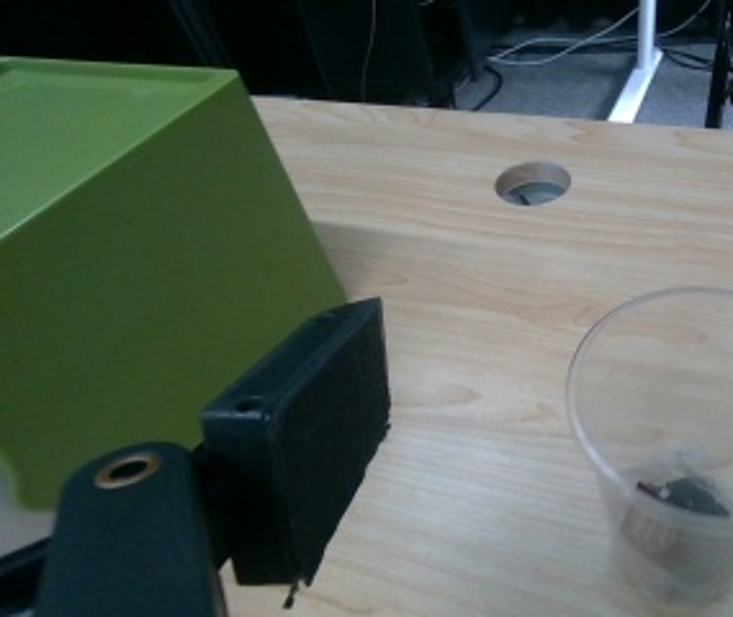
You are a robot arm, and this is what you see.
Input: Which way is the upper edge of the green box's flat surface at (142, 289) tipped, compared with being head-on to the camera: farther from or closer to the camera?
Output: closer
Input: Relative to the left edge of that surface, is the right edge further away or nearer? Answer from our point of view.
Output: further away
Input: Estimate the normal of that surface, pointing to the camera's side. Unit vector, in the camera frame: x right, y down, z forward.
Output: (0.84, 0.15, -0.53)
